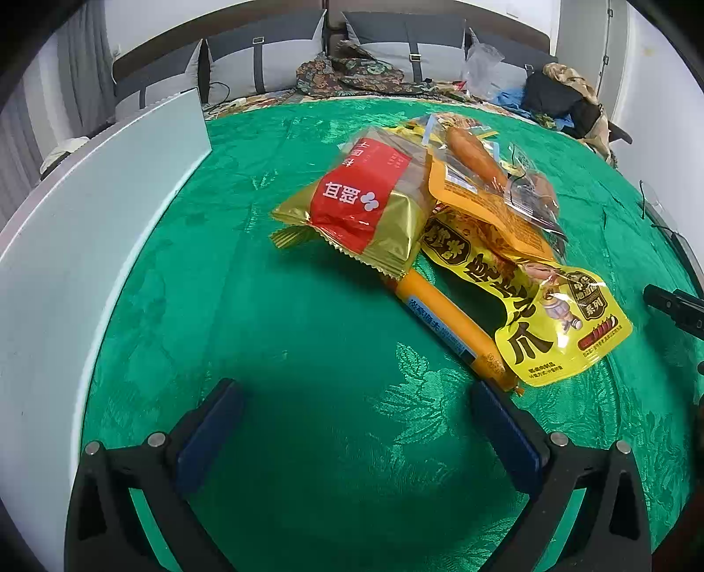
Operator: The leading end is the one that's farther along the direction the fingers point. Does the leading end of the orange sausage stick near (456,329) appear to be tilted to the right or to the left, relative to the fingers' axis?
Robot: left
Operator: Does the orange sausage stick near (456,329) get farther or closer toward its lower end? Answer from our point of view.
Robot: closer
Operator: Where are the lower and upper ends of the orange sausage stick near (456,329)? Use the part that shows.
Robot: (512,389) and (396,271)
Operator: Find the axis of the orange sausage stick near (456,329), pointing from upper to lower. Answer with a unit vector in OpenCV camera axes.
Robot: (0.58, 0.63, -0.52)
